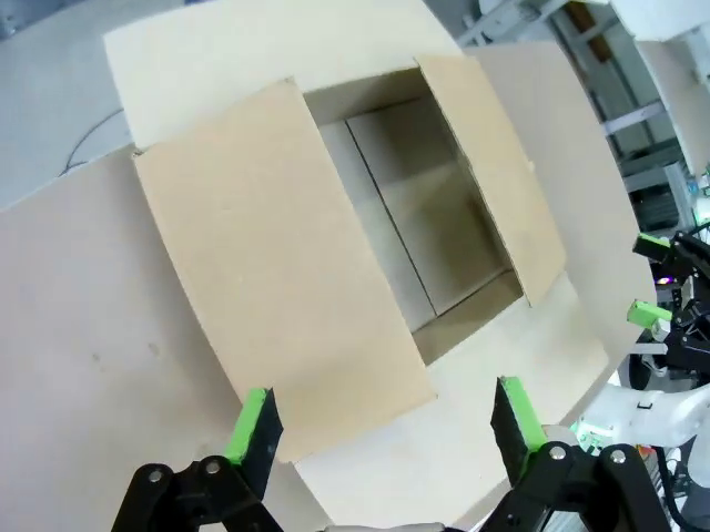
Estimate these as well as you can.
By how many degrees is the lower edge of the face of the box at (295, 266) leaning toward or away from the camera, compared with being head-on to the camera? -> 2 degrees away from the camera
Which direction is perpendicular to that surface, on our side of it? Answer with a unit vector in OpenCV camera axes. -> (0.04, 0.03, -1.00)
